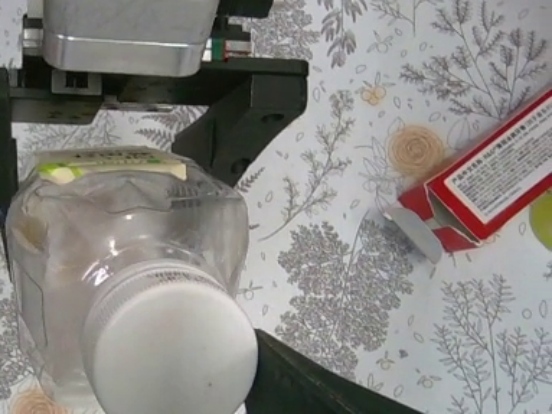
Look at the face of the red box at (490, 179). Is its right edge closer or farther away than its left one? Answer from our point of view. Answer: Farther away.
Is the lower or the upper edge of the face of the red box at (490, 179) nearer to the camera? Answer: Lower.
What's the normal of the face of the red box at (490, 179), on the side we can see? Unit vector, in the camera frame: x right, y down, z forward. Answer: x=0.19, y=-0.29, z=-0.94
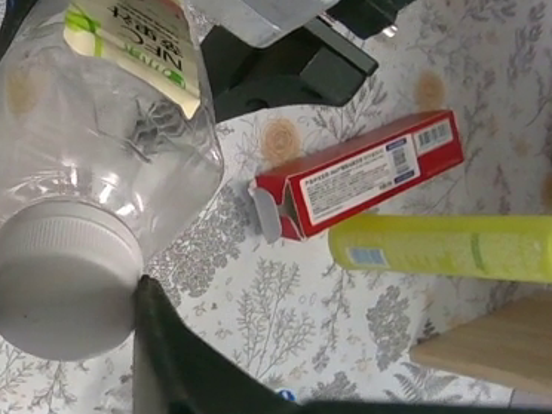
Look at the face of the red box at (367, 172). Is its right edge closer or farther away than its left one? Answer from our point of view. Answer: Farther away.
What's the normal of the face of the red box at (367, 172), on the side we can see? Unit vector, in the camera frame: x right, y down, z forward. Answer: x=0.63, y=-0.01, z=-0.78
